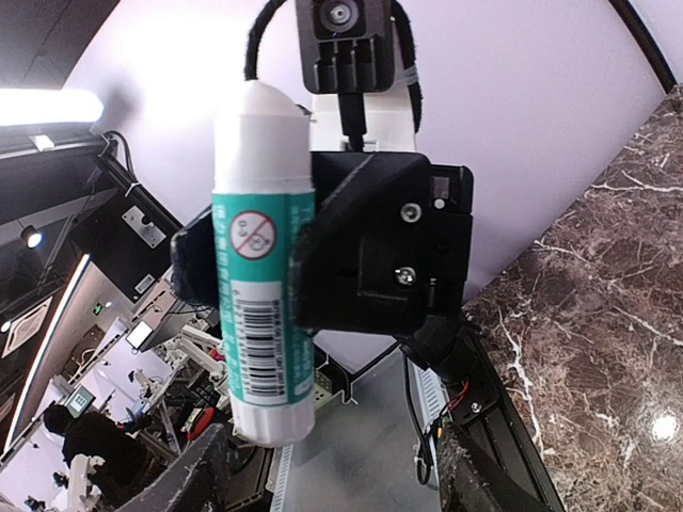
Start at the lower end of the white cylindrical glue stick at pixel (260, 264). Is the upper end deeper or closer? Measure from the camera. Closer
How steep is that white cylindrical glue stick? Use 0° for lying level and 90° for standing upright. 44°
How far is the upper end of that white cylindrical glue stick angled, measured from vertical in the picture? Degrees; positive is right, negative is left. -2
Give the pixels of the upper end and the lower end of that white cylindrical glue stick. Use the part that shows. (259, 81) and (273, 446)
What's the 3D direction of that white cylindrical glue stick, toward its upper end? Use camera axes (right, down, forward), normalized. x=0.02, y=-0.97, z=-0.23
